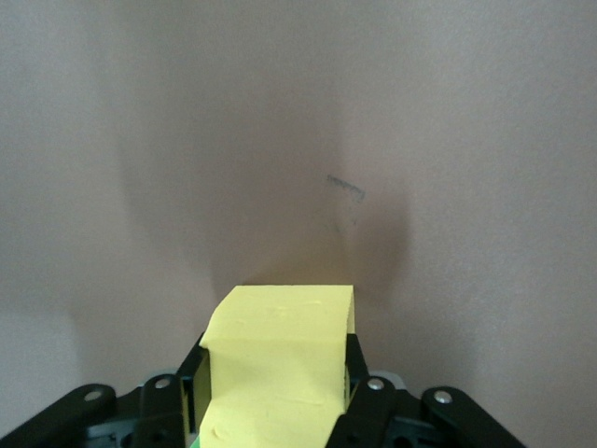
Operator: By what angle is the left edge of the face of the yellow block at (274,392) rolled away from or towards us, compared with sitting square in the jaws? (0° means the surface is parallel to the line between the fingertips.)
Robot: Away by 9°.
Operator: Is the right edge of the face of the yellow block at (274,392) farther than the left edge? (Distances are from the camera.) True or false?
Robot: False.
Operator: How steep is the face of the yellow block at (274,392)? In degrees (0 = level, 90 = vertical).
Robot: 8°.
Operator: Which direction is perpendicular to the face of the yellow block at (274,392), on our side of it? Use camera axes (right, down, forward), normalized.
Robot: [-0.17, 0.03, -0.99]
